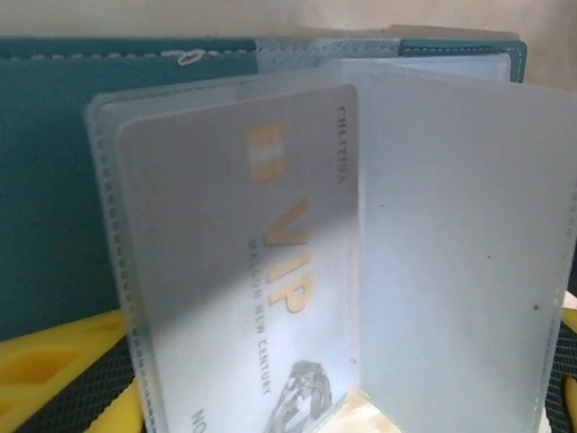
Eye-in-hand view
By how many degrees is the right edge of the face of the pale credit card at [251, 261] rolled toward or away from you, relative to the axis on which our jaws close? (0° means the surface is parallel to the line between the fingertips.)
50 deg away
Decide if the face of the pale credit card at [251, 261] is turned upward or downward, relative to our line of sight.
Down
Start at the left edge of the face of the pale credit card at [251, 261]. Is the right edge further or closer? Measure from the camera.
Further
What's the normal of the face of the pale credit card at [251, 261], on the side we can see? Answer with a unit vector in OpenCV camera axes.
(0.67, 0.28, -0.69)
